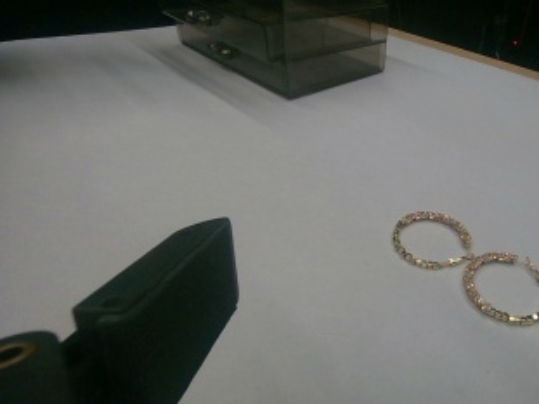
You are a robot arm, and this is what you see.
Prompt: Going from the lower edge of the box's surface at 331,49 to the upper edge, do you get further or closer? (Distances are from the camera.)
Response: closer

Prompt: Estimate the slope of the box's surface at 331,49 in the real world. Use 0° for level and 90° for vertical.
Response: 88°

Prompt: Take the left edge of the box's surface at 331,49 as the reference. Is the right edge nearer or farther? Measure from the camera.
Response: farther

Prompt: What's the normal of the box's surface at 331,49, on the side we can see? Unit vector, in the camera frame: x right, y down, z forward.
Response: [0.55, 0.43, -0.72]

